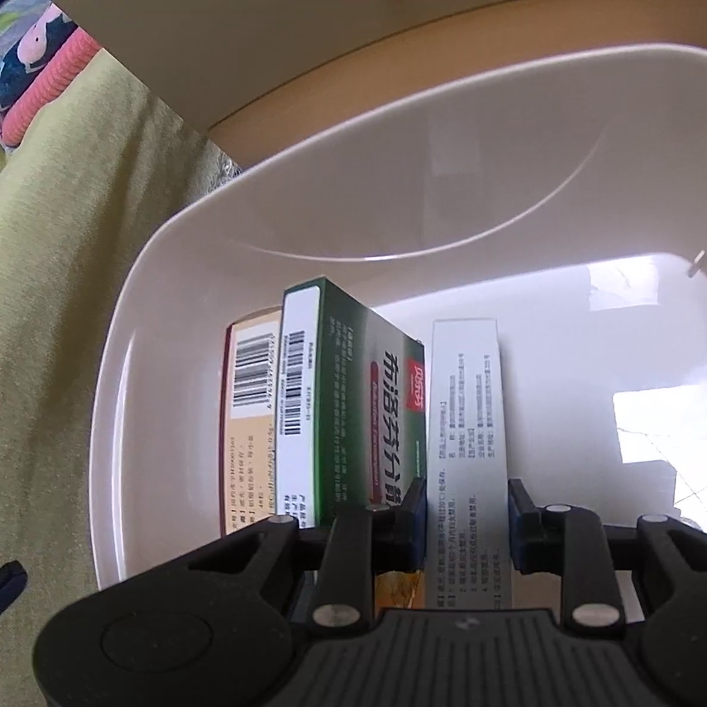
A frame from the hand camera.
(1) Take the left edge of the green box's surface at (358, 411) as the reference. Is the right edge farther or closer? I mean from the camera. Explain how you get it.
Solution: Normal (right, down, forward): [0.82, -0.16, -0.55]
Result: Farther
